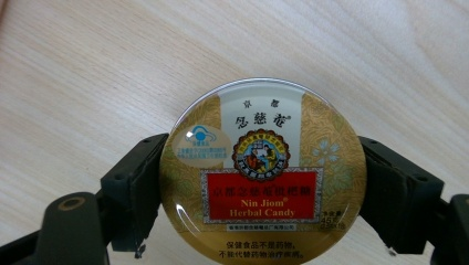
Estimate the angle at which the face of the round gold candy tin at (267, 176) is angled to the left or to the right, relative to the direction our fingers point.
2° left
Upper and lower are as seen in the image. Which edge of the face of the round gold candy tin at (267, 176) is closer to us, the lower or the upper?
upper
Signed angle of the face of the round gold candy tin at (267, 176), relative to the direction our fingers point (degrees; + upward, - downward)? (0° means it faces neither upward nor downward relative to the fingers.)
6
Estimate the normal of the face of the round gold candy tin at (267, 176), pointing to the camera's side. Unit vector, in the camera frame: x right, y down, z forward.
[-0.03, 0.19, -0.98]
